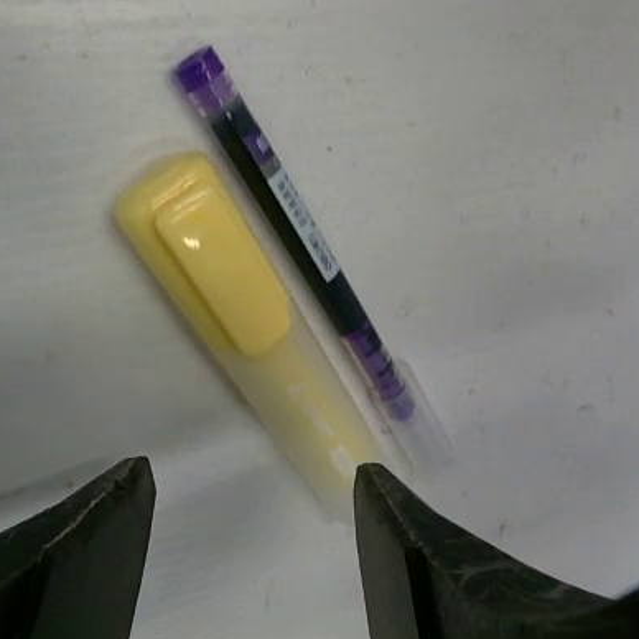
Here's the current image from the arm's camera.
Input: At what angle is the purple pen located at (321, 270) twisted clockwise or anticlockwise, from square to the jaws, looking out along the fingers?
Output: anticlockwise by 29°
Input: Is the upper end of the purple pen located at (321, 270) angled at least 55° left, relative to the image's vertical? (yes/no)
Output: no
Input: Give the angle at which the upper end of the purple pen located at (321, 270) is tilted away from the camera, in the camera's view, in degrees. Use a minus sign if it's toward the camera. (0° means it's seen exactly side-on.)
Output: -34
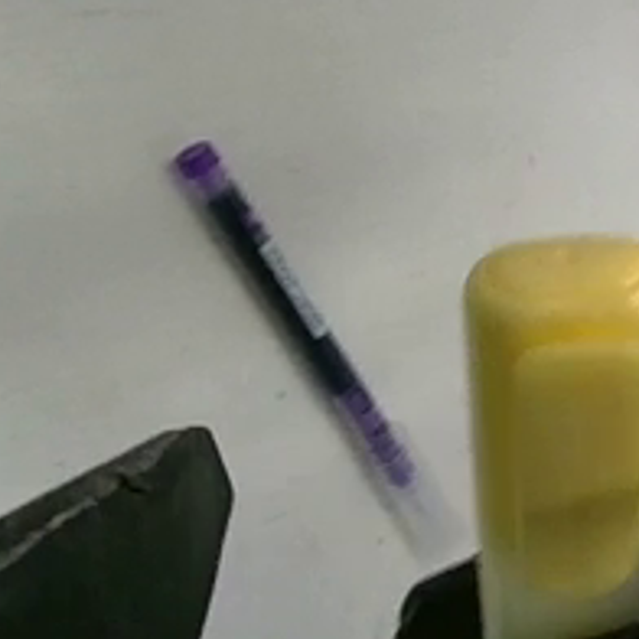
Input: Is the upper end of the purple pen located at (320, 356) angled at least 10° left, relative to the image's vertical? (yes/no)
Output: yes
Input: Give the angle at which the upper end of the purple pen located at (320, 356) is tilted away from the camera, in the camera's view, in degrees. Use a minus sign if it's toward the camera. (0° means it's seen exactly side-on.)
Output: -31
